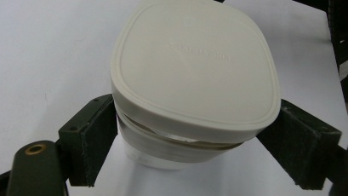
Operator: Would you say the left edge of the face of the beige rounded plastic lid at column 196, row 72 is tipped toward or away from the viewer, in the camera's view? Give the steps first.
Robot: Normal (right, down, forward): (0.19, -0.47, -0.86)
Result: Toward.
